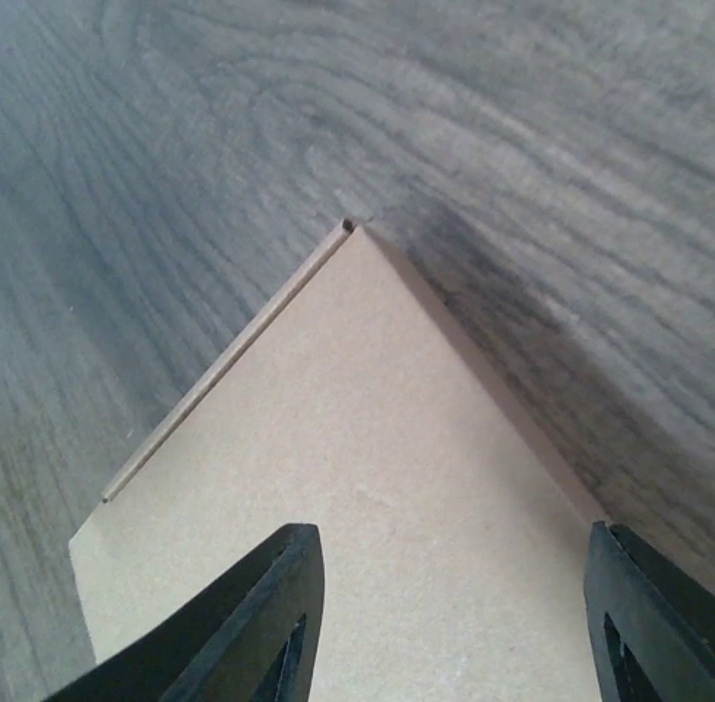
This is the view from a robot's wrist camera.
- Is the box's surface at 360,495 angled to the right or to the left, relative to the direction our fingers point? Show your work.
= Normal (right, down, forward): [-0.58, -0.16, -0.80]
Fingers: [0.15, -0.42, 0.89]
Result: to the left
